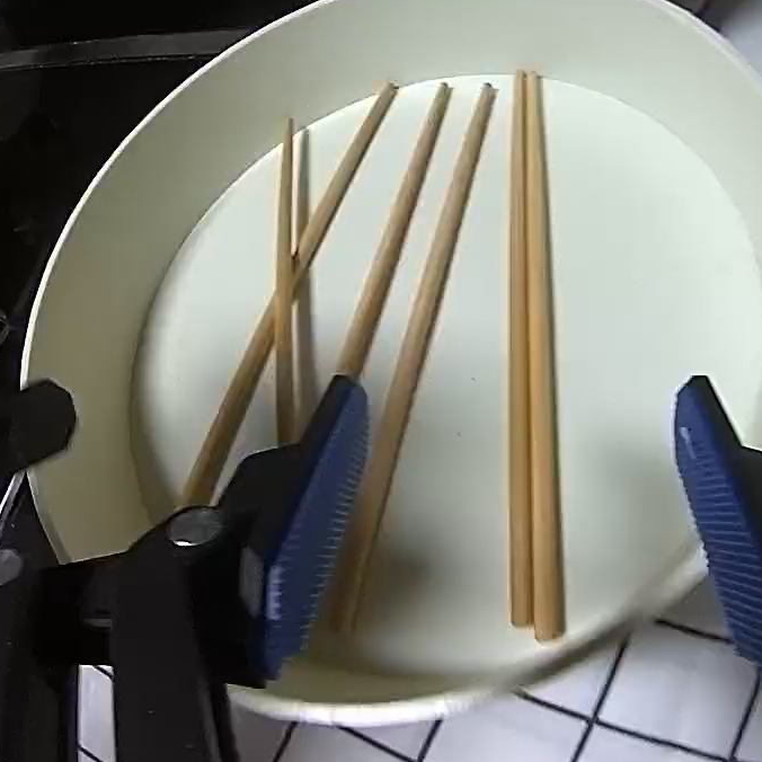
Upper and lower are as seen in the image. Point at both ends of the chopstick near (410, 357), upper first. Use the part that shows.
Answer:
(491, 84) and (339, 629)
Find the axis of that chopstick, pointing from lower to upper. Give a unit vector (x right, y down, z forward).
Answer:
(0.27, -0.91, 0.31)
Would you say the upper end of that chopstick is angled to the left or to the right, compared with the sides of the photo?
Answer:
right
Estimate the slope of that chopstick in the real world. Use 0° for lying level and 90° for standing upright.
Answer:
1 deg
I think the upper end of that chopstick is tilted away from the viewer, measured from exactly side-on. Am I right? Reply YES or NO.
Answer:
YES
